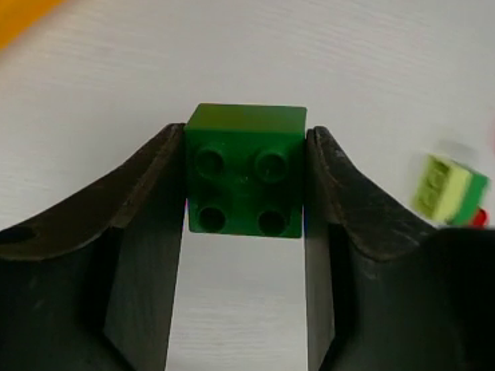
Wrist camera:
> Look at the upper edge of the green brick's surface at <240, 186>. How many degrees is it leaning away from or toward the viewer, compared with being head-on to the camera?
27° toward.
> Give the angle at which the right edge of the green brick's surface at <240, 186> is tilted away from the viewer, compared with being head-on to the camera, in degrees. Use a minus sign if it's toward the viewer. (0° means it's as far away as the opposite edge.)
-7
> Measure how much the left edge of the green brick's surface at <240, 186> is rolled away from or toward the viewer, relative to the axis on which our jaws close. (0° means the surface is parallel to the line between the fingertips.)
4° away.
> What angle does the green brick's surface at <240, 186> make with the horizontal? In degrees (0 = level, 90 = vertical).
21°.
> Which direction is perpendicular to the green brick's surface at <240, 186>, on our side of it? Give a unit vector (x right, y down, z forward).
(-0.09, 0.45, -0.89)
